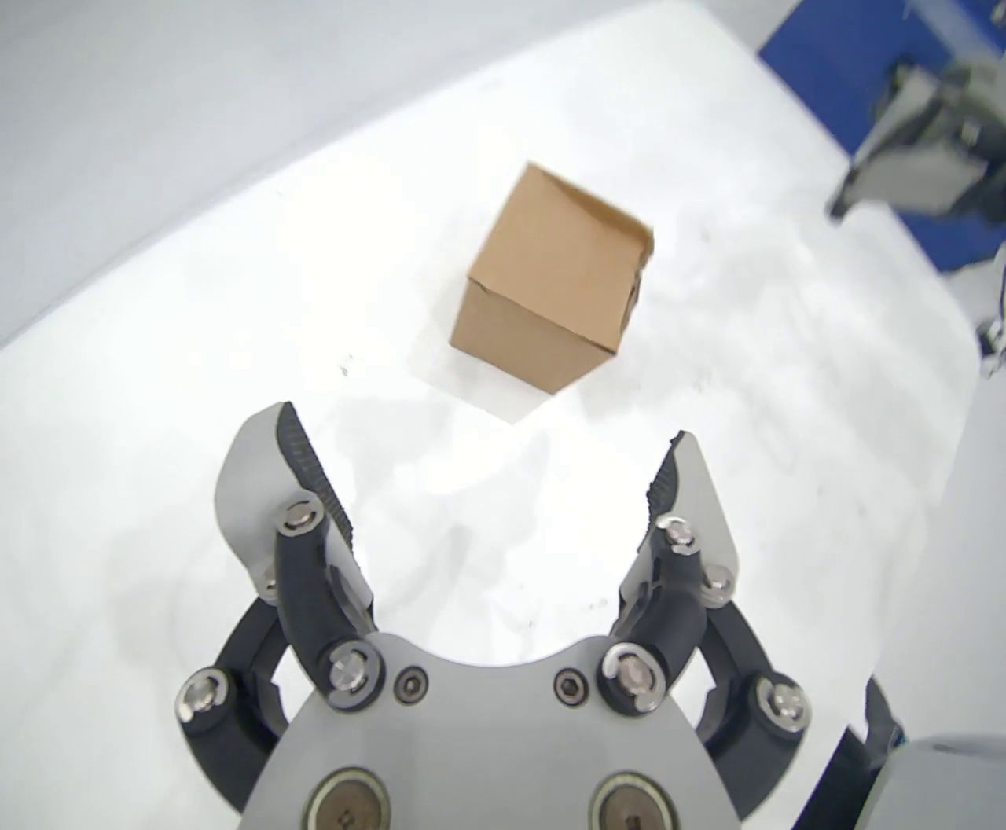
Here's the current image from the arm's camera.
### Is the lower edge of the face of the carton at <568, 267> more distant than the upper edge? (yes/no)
No.

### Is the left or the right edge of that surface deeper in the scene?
The right edge.

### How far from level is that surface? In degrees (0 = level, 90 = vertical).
3°.

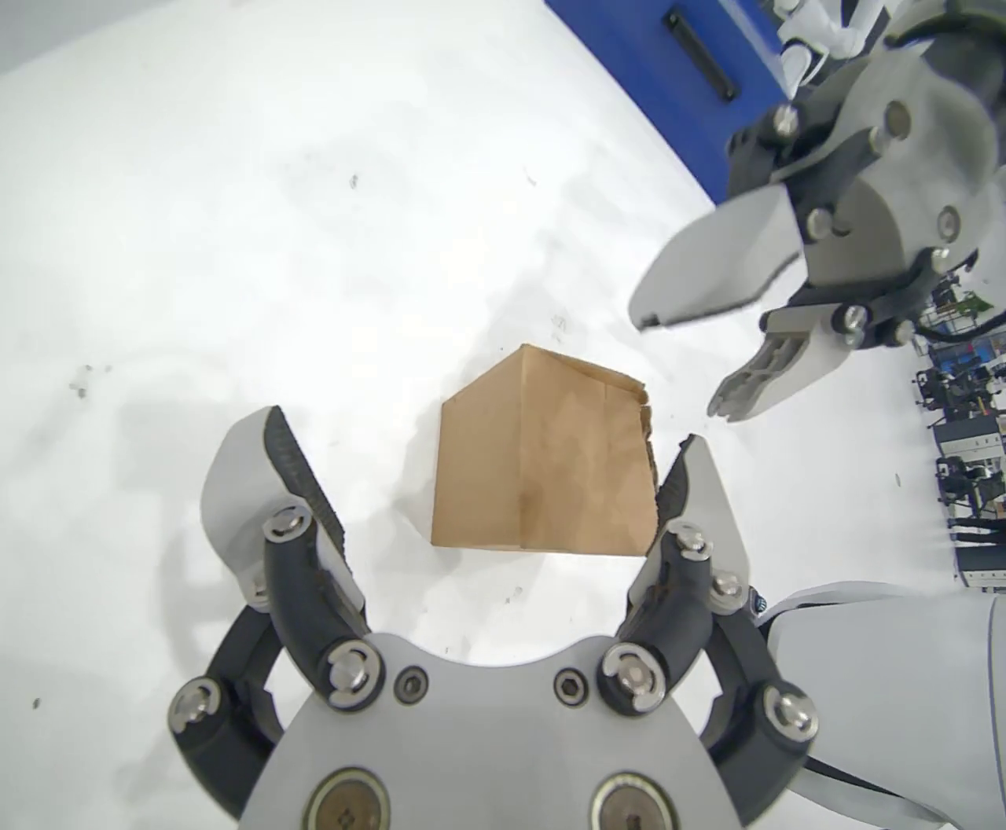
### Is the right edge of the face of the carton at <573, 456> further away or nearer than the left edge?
Further away.

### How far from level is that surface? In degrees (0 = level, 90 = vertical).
2°.

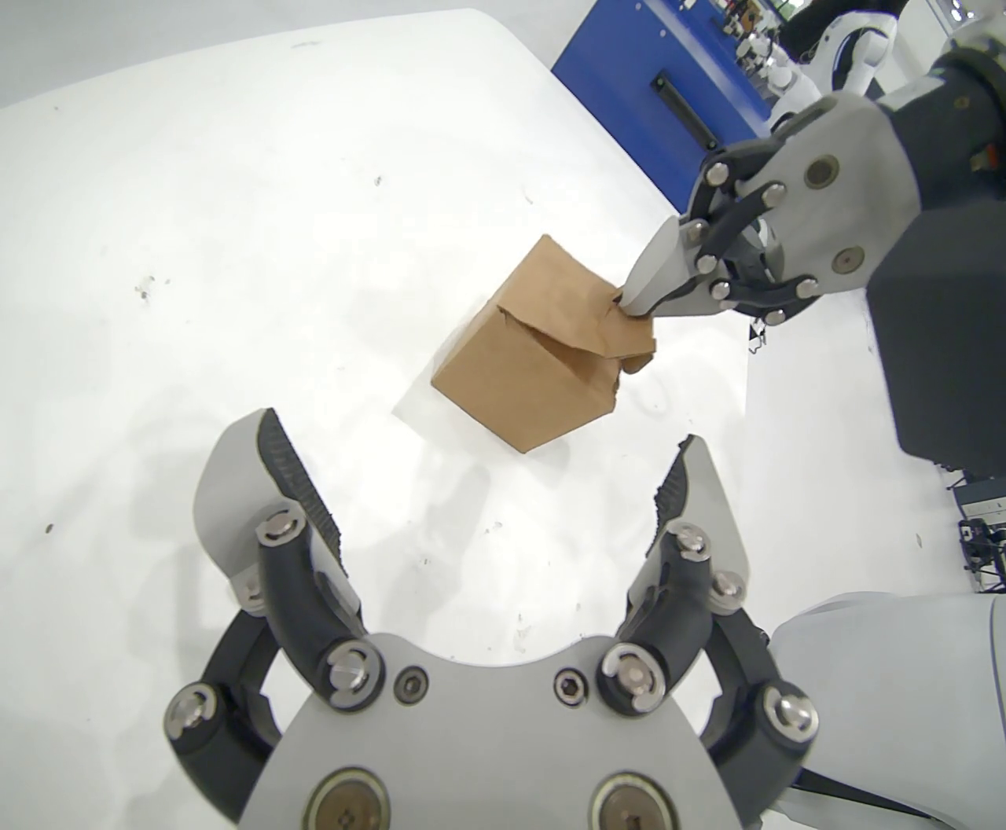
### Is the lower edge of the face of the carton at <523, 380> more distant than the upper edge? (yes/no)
Yes.

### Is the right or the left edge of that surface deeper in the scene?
The left edge.

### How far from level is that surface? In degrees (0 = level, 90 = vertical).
88°.

